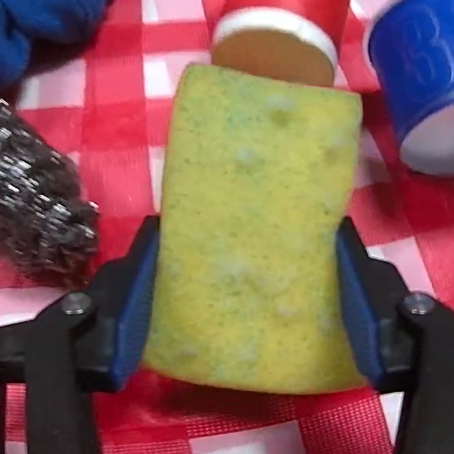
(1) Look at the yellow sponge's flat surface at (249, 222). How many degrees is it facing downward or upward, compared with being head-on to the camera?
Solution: 9 degrees up
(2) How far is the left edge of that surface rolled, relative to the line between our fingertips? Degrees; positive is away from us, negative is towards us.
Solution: -8
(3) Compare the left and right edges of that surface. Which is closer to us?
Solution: left
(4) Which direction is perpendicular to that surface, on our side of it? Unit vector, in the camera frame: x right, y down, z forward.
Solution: [0.12, -0.14, -0.98]
